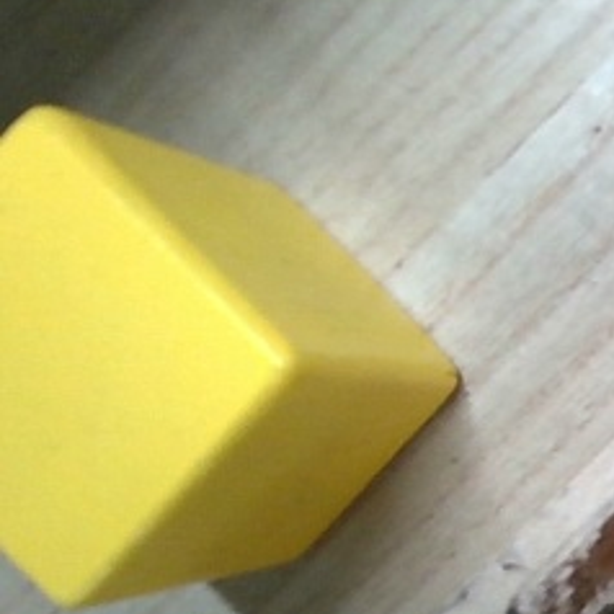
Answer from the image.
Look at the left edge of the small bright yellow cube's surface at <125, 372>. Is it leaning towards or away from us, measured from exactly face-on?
Away.

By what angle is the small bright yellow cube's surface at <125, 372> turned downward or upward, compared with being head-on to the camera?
2° up.

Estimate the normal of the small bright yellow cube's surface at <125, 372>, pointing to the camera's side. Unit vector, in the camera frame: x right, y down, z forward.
[-0.51, -0.09, -0.85]

